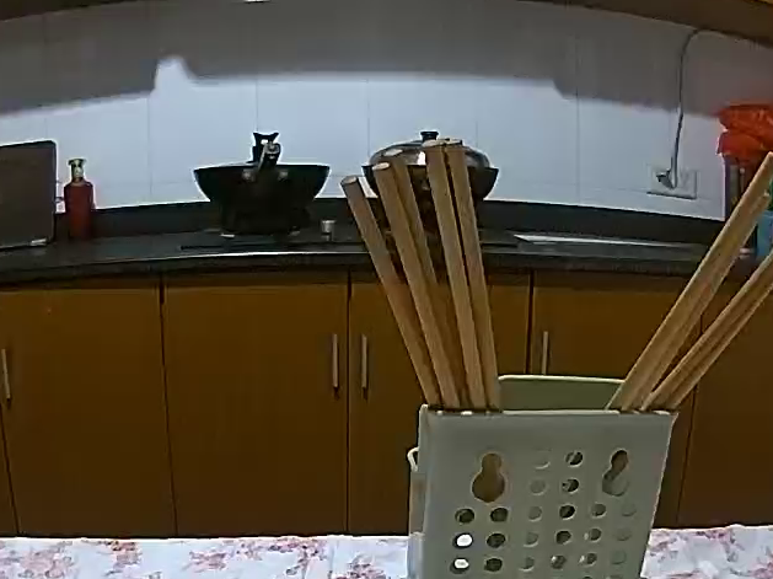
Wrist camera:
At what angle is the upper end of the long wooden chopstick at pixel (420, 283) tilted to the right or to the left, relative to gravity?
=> to the left by 15°
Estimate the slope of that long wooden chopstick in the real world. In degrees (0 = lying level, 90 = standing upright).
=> 63°
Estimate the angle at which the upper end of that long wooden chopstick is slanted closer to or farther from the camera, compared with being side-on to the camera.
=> closer to the camera by 29°
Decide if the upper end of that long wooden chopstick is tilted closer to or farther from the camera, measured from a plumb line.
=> closer to the camera
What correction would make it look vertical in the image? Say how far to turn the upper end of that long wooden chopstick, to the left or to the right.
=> turn it to the right by 15°
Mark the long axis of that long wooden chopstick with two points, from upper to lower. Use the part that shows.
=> (386, 161) and (452, 406)
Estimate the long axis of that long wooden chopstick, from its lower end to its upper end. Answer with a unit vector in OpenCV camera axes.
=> (-0.24, -0.85, -0.47)
